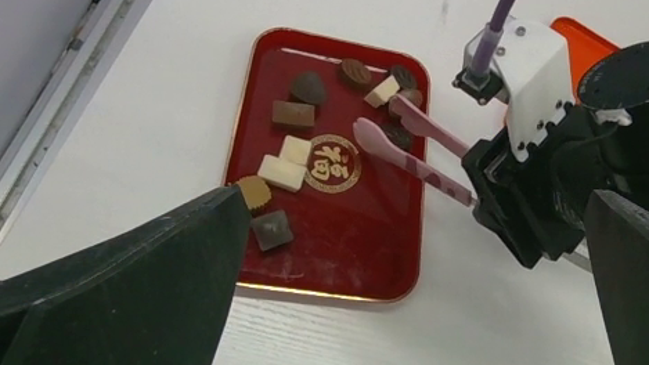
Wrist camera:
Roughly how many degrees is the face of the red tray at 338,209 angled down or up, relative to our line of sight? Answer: Up by 18°.
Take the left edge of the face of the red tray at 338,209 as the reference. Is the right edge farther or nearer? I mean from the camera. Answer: Farther.
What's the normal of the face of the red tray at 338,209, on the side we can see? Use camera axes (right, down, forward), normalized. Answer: [0.15, -0.35, -0.93]
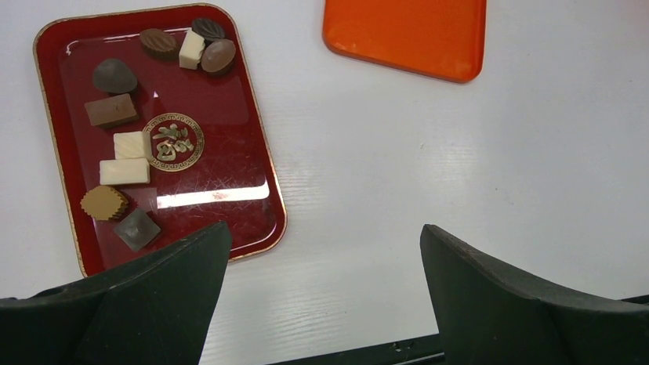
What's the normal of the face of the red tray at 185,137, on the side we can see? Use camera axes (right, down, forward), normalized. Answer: [0.19, -0.16, -0.97]
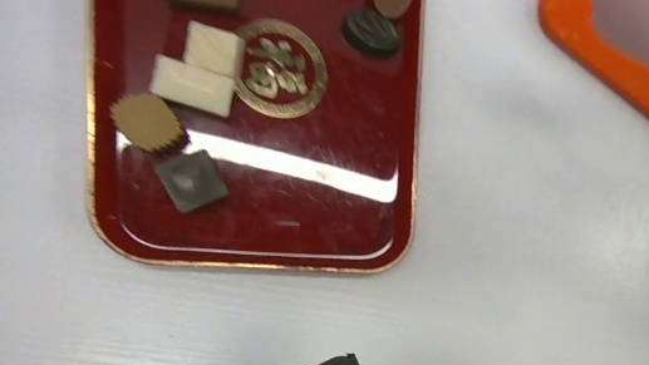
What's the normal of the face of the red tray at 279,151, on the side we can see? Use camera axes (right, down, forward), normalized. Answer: [0.08, -0.10, -0.99]
